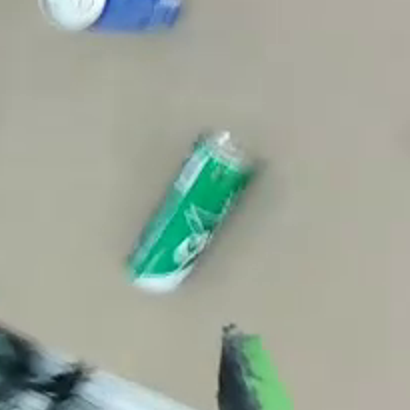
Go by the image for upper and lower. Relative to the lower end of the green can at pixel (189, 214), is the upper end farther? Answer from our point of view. no
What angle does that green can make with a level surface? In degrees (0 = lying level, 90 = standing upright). 3 degrees
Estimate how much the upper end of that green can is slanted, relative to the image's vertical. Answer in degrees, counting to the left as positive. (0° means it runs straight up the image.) -33
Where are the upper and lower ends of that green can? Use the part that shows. (237, 138) and (140, 289)
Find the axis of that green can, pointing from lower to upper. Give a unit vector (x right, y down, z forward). [0.51, -0.79, -0.34]
